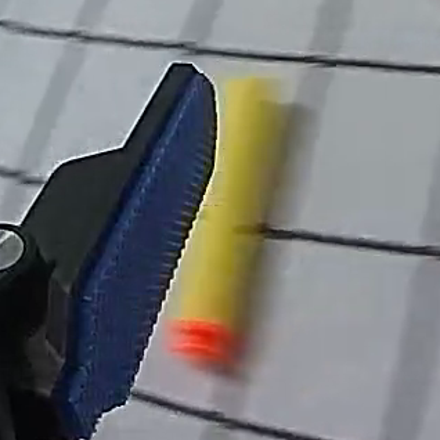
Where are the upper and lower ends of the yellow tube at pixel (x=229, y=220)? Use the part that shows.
(x=263, y=76) and (x=197, y=364)
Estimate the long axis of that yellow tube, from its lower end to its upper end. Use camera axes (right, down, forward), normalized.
(0.23, -0.93, 0.28)
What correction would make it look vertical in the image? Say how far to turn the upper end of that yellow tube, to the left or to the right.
Turn it left by 13 degrees.
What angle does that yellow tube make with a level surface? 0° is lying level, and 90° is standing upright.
0 degrees.
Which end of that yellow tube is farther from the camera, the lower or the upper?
Upper.
